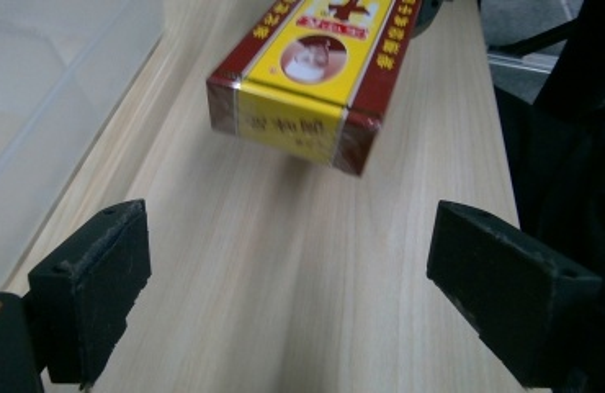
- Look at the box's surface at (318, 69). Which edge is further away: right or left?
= right
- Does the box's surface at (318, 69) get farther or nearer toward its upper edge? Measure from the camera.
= farther
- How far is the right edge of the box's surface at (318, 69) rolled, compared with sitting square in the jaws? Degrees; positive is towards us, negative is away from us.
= -1
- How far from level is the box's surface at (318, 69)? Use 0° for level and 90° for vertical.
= 3°
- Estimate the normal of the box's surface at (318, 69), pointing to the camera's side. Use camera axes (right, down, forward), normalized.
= x=0.11, y=-0.55, z=-0.83
